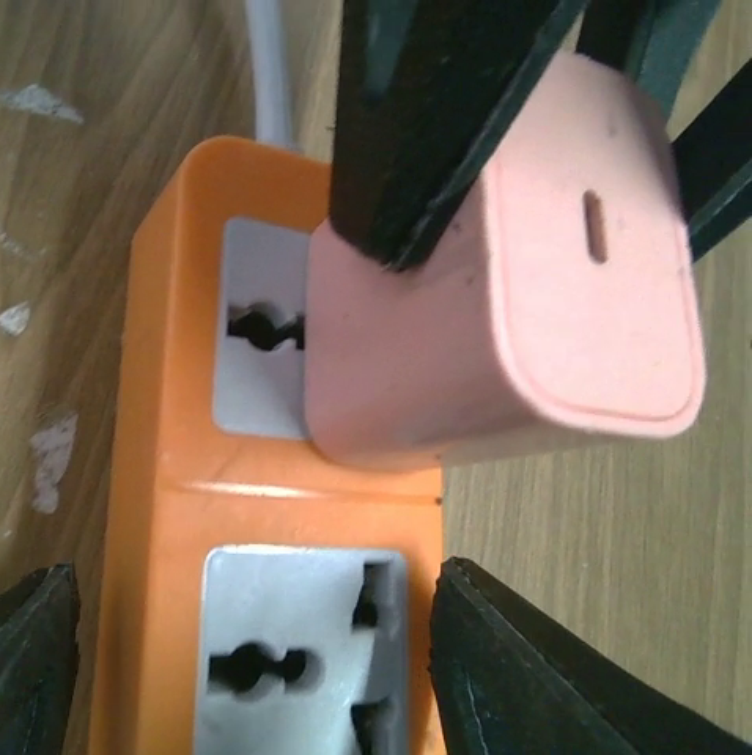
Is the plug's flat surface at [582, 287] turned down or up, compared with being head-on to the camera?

up

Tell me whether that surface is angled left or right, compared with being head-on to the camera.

right

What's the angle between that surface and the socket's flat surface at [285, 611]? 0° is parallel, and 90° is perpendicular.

4 degrees

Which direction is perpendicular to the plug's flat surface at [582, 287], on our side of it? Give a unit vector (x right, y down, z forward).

x=0.49, y=-0.24, z=-0.84

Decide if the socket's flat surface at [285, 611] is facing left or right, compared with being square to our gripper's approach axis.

right

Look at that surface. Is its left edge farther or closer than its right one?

closer

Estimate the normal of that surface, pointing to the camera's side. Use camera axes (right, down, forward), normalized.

x=0.53, y=-0.19, z=-0.83

